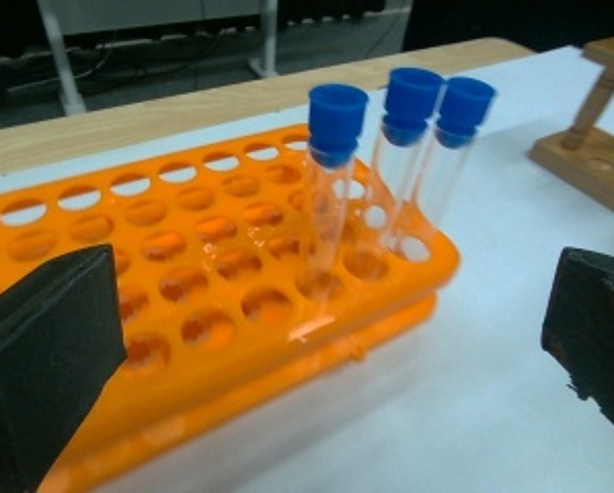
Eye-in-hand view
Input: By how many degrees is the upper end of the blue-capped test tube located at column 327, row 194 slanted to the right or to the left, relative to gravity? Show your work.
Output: Ends: upper column 339, row 84; lower column 315, row 298
Axis, lower to upper (right, down, forward): x=0.05, y=-0.69, z=-0.72
Up: x=0.10, y=-0.71, z=-0.70
Result: 2 deg left
